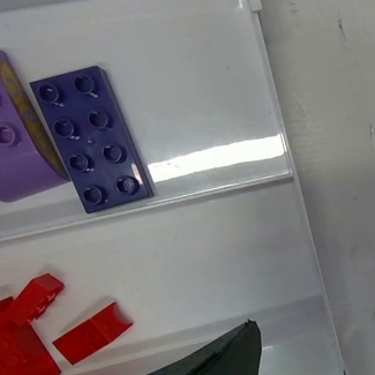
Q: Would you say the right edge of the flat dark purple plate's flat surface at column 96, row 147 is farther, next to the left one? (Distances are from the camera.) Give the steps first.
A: Normal (right, down, forward): [-0.11, -0.04, -0.99]
Result: No
